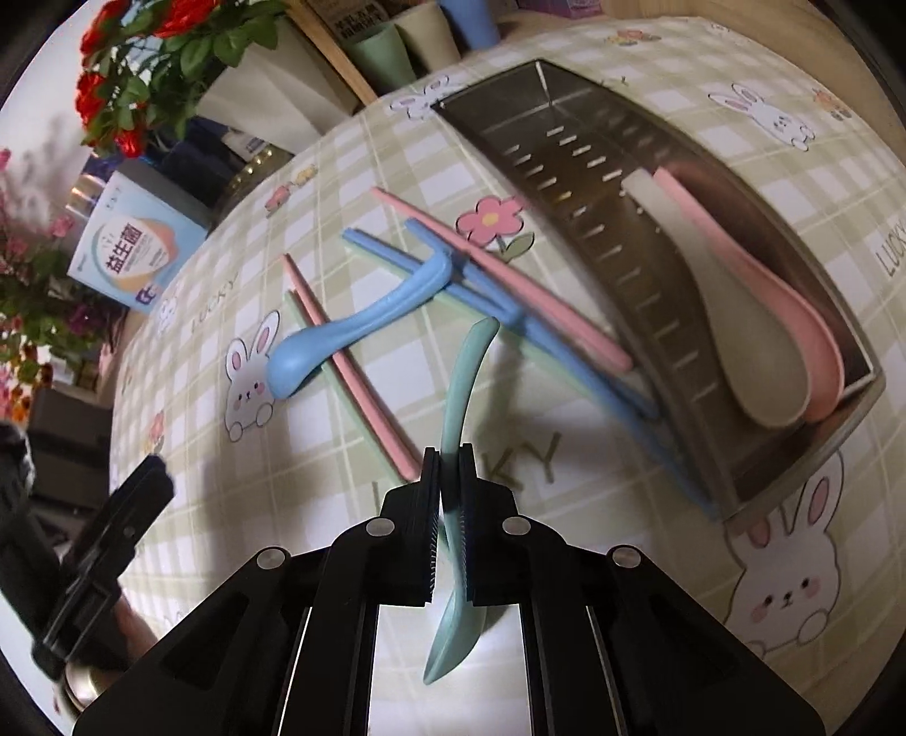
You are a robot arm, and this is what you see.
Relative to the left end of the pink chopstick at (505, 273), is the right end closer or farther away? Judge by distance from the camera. closer
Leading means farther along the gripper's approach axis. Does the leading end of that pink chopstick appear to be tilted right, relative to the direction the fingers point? no
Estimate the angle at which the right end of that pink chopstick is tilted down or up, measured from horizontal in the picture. 36° down
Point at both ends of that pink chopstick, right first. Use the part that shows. (628, 372) and (372, 188)
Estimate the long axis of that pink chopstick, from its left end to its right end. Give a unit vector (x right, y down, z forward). [0.60, 0.63, -0.50]
